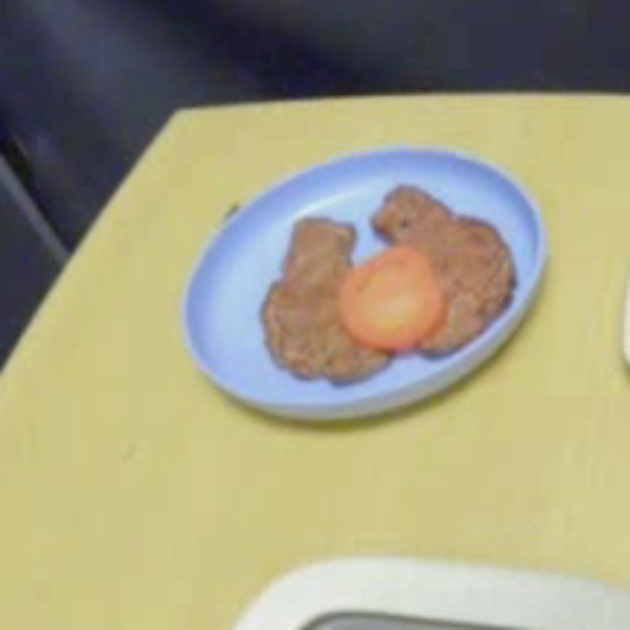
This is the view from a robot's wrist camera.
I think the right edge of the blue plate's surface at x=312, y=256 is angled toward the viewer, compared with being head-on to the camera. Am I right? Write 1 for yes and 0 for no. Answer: 1
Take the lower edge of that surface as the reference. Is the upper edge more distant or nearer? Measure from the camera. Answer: more distant
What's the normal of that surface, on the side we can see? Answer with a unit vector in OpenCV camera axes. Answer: [-0.29, -0.64, -0.71]
